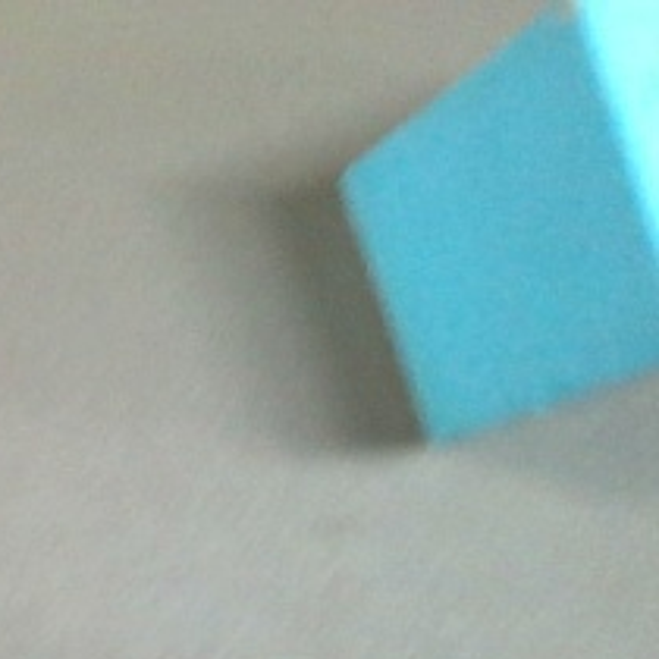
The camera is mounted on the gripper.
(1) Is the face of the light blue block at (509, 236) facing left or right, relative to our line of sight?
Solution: left
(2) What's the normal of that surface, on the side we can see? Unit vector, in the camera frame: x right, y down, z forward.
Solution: [-0.81, 0.26, -0.53]
